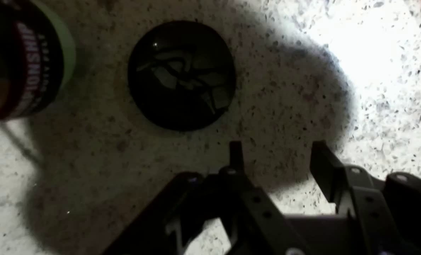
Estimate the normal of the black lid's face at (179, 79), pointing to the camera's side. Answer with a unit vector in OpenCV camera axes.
(-0.08, 0.20, -0.98)
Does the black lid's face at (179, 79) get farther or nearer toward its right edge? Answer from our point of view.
nearer
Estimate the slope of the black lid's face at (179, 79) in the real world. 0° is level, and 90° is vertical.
3°
